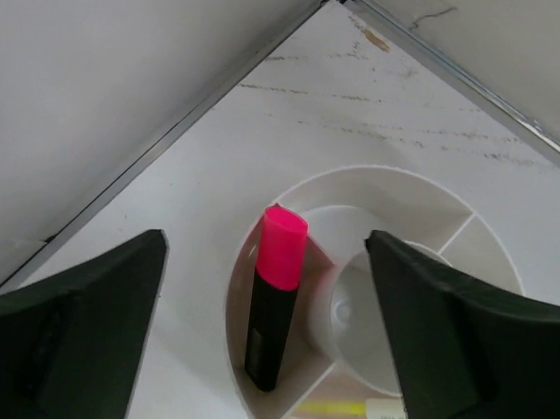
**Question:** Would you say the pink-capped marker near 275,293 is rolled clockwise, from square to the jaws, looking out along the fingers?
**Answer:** yes

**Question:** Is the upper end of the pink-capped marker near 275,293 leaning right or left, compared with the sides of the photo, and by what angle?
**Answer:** right by 9 degrees

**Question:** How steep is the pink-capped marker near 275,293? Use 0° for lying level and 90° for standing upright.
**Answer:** 28 degrees

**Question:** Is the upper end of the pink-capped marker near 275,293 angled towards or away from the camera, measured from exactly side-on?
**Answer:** towards the camera

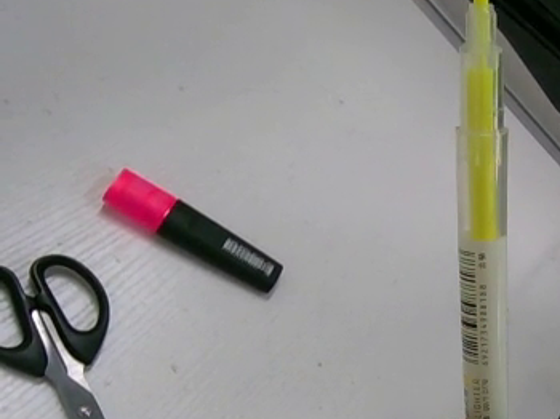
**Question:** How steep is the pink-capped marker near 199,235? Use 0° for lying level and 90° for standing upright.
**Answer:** 3 degrees

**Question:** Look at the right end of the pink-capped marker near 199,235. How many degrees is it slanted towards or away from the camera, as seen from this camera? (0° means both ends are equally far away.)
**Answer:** 0 degrees

